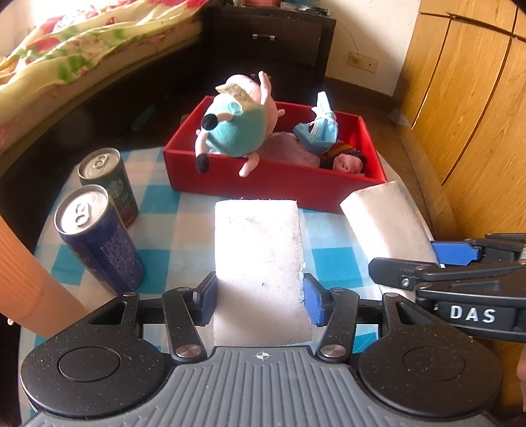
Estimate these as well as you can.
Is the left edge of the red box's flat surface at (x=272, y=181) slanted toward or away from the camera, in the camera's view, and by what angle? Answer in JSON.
{"direction": "away", "degrees": 7}

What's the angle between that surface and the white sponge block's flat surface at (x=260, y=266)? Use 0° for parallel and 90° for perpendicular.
76°

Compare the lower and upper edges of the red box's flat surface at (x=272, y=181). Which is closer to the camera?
Upper

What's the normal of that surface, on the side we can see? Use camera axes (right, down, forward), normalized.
x=-0.12, y=0.75, z=-0.65

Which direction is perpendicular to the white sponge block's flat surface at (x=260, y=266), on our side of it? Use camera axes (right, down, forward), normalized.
x=0.07, y=-0.44, z=-0.90

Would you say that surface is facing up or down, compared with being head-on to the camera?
Up

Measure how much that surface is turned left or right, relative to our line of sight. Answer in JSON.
{"direction": "right", "degrees": 4}

